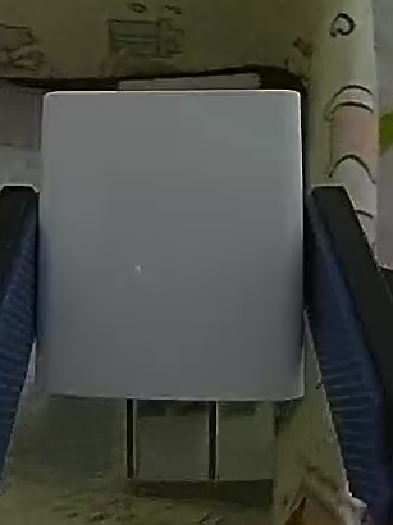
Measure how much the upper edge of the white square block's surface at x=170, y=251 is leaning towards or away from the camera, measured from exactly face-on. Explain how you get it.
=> Normal (right, down, forward): (-0.08, 0.05, -1.00)
Result: Towards the camera by 2°.
